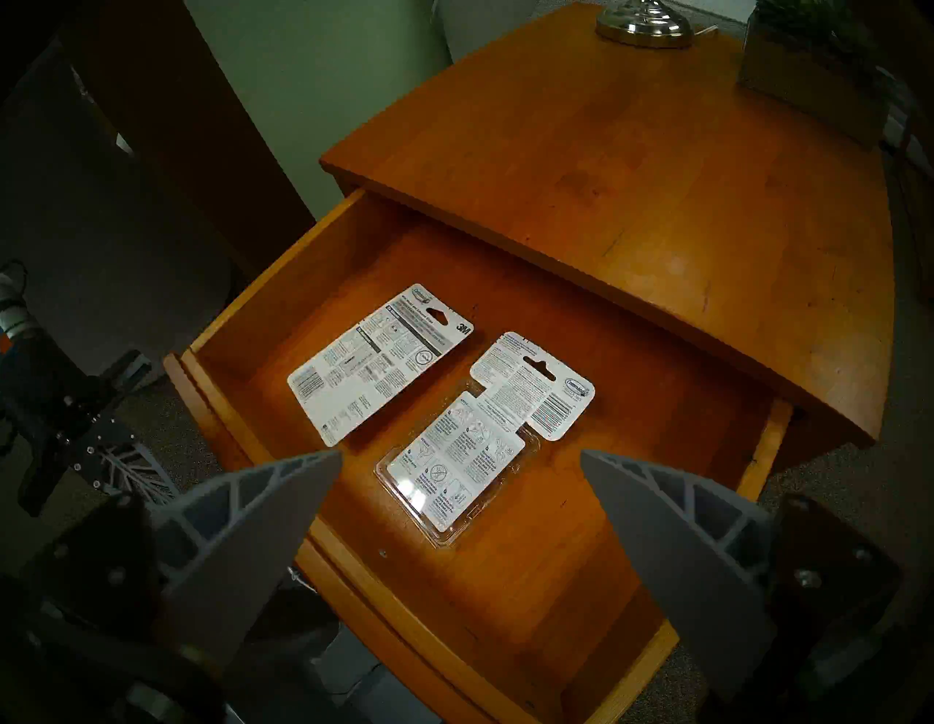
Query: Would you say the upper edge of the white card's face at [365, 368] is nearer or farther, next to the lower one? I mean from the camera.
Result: Farther.
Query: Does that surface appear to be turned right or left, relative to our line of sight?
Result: Left.
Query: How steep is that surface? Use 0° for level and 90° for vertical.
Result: 6°.
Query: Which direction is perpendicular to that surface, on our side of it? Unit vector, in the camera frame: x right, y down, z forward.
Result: [-0.15, -0.53, -0.83]
